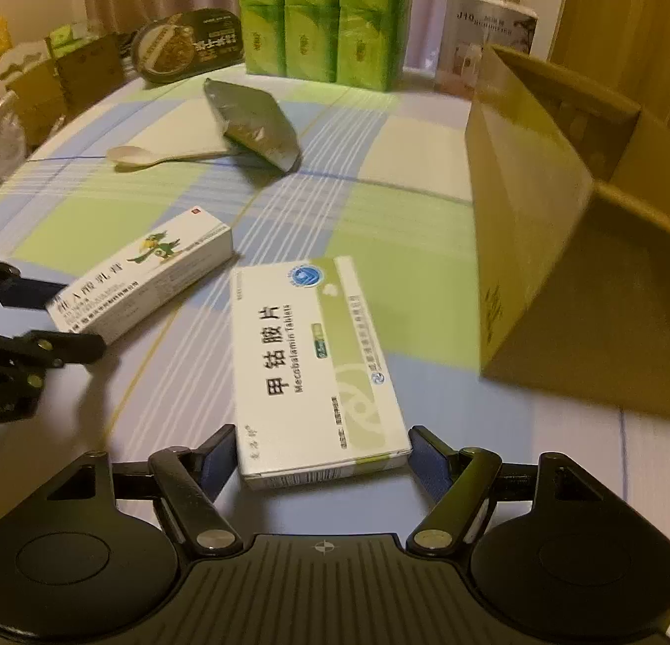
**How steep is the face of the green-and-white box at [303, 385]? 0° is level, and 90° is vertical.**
5 deg

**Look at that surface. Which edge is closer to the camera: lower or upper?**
Lower

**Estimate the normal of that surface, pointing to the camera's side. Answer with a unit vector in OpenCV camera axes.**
x=0.04, y=-0.66, z=-0.75

